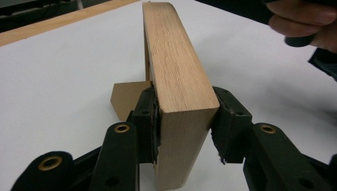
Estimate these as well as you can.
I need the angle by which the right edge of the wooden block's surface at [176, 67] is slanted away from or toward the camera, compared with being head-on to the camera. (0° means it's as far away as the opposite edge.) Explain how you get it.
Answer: Normal (right, down, forward): (0.03, -0.66, -0.75)
Result: away from the camera by 6 degrees
